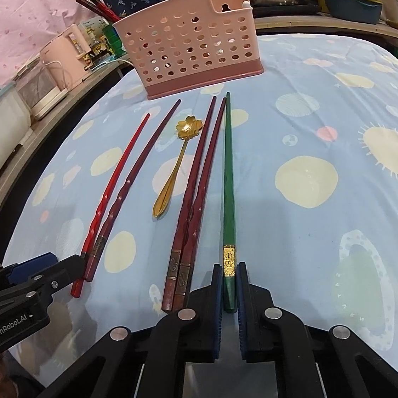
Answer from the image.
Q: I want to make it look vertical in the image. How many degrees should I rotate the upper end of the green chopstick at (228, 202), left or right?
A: turn it 1 degree right
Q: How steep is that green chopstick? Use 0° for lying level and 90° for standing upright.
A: 1 degree
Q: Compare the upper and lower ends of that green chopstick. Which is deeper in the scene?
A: the upper end
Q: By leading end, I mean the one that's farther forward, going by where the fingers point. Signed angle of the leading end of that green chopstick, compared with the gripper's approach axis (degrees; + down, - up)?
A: -42
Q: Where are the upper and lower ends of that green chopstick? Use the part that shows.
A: (227, 92) and (230, 313)
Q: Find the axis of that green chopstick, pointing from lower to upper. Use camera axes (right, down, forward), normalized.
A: x=0.07, y=-0.79, z=0.61
